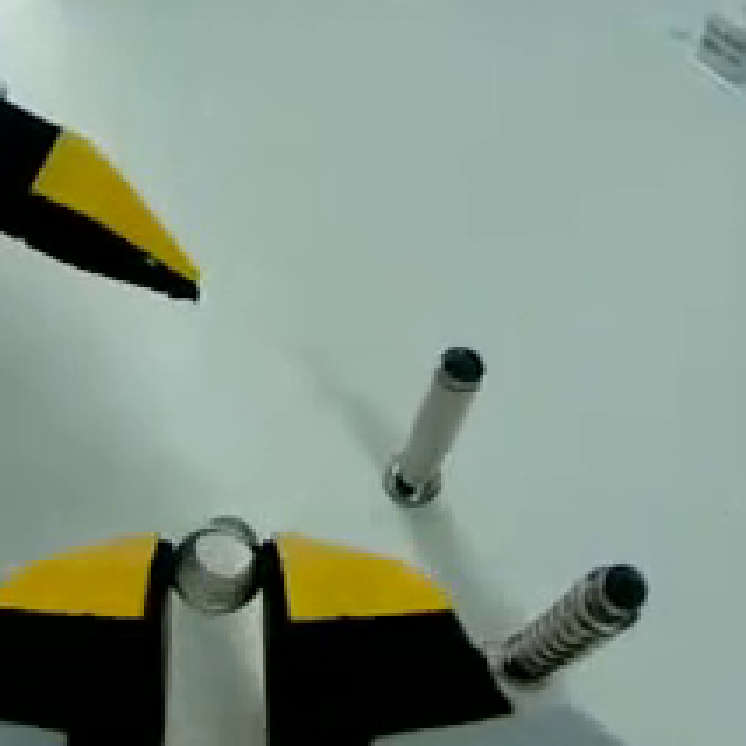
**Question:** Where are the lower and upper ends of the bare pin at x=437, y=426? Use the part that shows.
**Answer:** x=402, y=503 and x=468, y=347

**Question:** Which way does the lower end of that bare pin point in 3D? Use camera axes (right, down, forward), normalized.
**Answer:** [-0.15, 0.60, 0.79]

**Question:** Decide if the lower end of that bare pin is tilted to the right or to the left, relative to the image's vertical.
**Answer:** to the left

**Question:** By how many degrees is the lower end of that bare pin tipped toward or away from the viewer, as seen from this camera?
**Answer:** away from the viewer by 55 degrees

